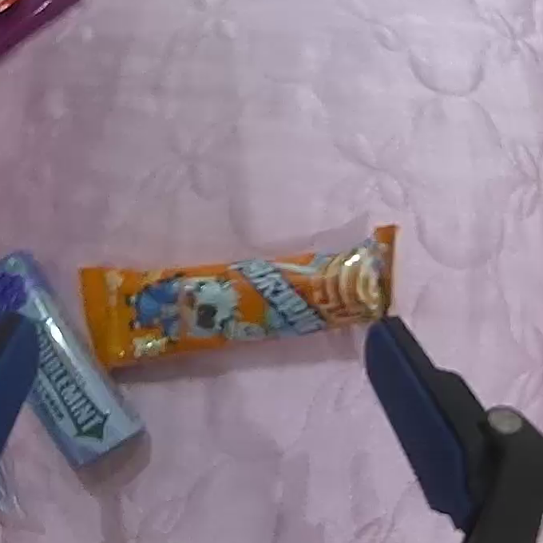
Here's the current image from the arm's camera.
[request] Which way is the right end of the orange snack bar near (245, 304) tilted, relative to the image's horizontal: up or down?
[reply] Up.
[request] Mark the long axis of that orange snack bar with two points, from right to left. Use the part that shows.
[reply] (405, 275) and (83, 324)
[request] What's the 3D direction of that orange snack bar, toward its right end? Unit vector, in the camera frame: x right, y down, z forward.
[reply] [0.99, -0.16, -0.03]
